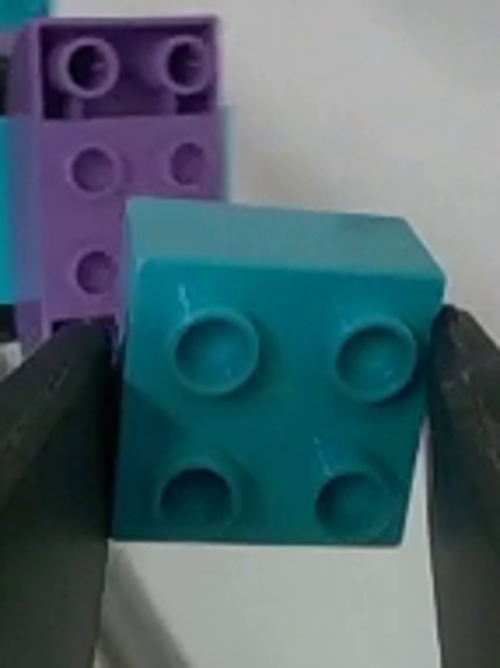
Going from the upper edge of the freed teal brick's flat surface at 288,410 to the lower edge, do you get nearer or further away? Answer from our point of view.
further away
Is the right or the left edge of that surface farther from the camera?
the right edge
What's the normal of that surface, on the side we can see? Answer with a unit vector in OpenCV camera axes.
(0.11, 0.31, -0.94)
